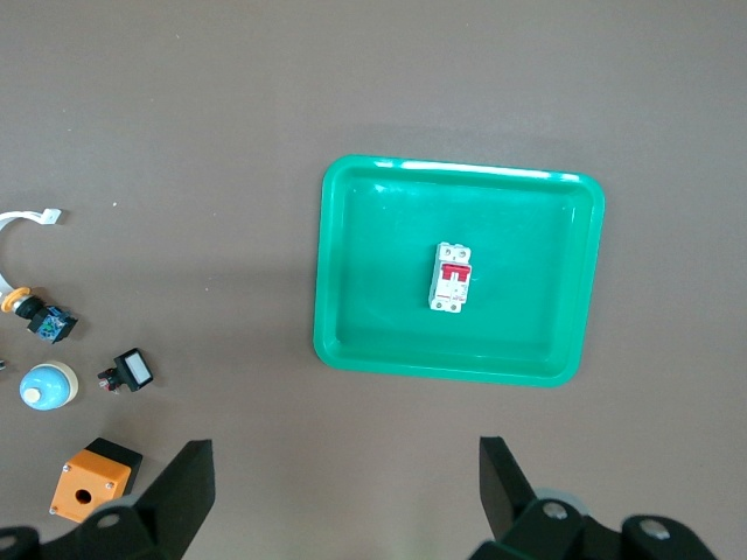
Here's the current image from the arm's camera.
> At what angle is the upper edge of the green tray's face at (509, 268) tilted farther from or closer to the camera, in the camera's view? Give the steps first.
Normal (right, down, forward): x=-0.05, y=0.16, z=-0.99
Result: Closer to the camera by 8°
